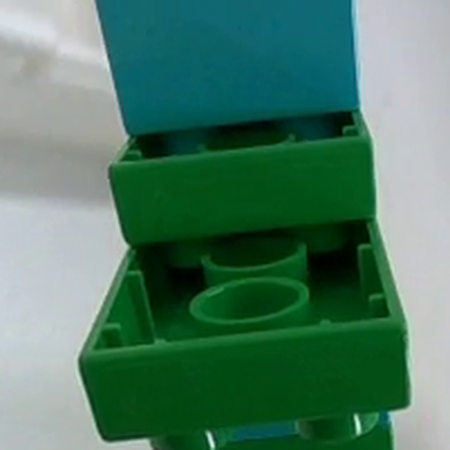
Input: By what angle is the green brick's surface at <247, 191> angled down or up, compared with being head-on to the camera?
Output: 13° down
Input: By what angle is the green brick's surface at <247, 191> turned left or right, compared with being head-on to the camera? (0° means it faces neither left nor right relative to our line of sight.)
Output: 4° left
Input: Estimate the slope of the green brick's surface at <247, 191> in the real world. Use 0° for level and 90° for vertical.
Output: 67°
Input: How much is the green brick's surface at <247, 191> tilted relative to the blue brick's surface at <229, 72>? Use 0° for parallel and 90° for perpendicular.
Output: 4°
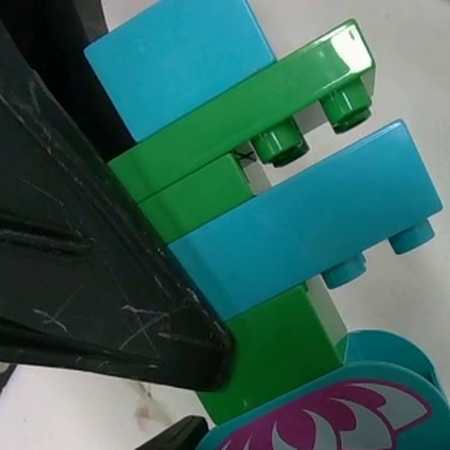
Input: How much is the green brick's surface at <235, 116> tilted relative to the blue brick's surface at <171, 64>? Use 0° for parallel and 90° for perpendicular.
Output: 6°
